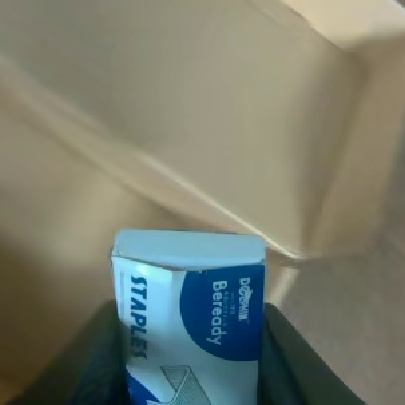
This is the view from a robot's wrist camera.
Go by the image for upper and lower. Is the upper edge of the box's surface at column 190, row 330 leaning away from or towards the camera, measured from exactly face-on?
towards
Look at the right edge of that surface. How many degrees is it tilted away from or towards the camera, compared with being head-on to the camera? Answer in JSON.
{"direction": "away", "degrees": 2}
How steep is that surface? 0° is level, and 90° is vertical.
23°
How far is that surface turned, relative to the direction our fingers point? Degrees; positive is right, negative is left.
2
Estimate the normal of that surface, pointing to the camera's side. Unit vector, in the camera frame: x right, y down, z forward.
(0.05, 0.33, -0.94)
